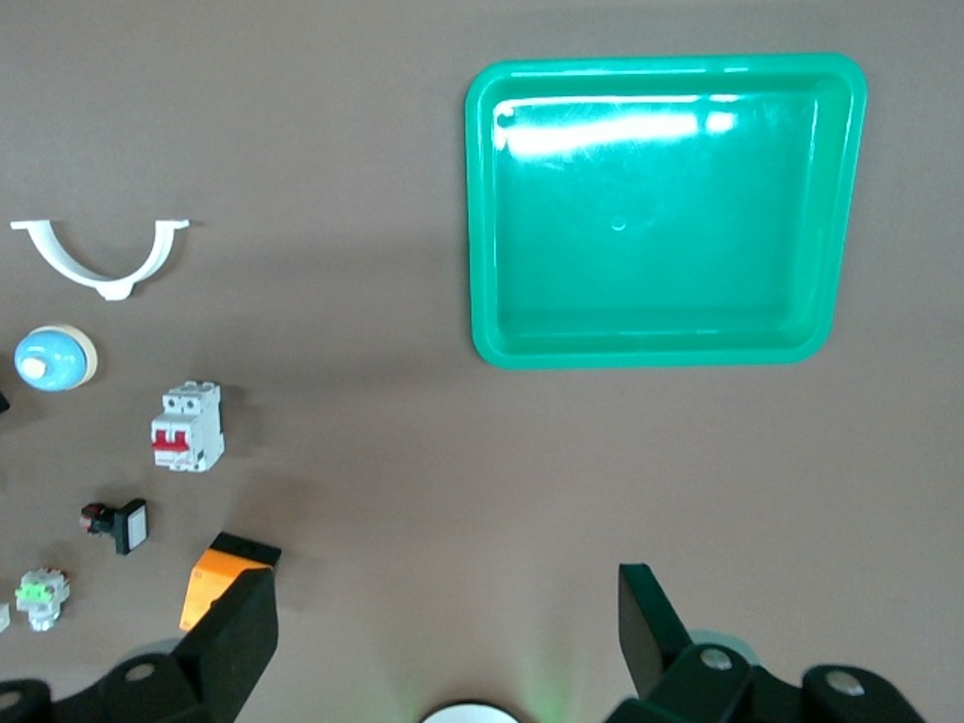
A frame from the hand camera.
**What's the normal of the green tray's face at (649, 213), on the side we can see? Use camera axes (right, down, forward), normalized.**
[-0.01, 0.29, -0.96]

